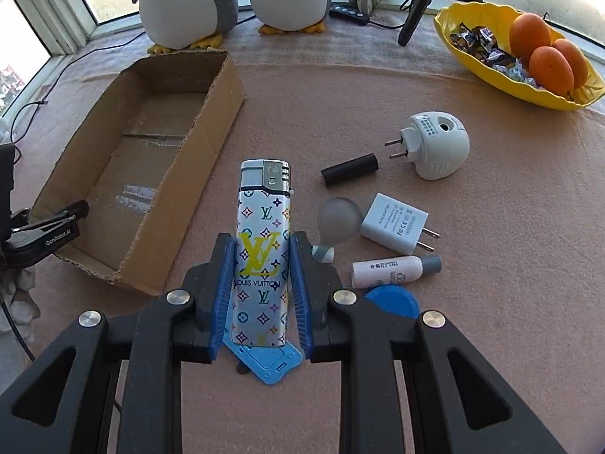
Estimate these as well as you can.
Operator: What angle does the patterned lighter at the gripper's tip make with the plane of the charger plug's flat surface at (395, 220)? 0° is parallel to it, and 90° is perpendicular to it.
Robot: 12°
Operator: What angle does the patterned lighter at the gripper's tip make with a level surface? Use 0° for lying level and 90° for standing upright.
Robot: 12°
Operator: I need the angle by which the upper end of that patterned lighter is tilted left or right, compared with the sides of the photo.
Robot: right by 3°
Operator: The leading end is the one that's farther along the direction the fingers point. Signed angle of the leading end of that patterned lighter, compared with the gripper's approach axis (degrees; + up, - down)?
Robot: 53
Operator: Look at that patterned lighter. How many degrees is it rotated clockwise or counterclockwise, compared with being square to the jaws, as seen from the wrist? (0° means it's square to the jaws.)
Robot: clockwise by 3°
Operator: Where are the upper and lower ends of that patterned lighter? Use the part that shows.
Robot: (266, 159) and (258, 346)
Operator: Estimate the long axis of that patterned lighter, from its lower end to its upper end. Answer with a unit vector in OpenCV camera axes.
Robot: [0.01, -0.98, 0.18]
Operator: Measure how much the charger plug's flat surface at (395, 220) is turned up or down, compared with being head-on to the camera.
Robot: up by 23°
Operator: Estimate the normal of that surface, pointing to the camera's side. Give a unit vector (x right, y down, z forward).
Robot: [-0.12, -0.37, -0.92]
